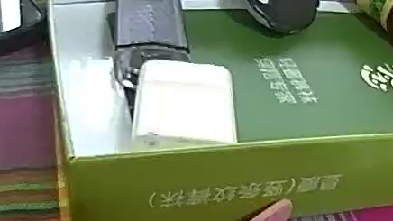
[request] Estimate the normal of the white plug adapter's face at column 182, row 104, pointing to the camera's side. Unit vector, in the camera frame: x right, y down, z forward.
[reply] x=0.13, y=-0.76, z=-0.64
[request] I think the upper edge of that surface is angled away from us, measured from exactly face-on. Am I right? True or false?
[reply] True.
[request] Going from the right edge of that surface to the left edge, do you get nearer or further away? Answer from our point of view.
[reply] Nearer.
